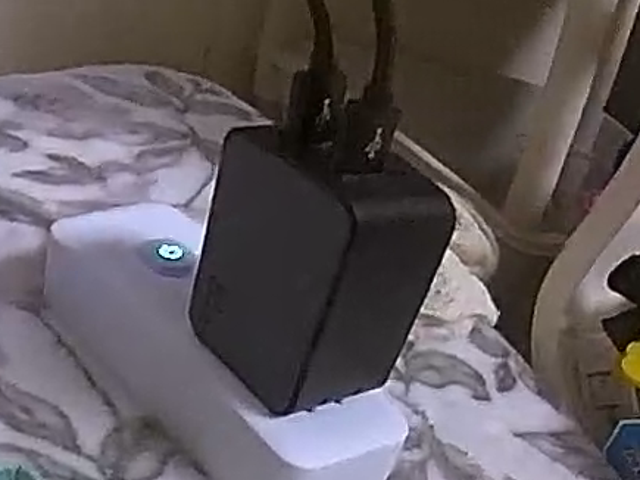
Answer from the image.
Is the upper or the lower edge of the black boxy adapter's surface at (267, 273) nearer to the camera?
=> the upper edge
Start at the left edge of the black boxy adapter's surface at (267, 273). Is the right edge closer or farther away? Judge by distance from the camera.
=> closer
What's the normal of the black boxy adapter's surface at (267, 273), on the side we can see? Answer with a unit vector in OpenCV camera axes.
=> (-0.66, 0.19, -0.73)
